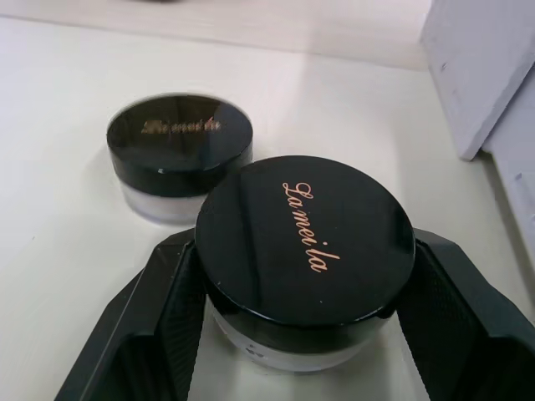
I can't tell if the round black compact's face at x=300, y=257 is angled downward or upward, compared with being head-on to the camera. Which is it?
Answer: up
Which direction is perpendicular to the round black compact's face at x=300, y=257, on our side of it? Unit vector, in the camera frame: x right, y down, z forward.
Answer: [0.03, -0.67, -0.74]
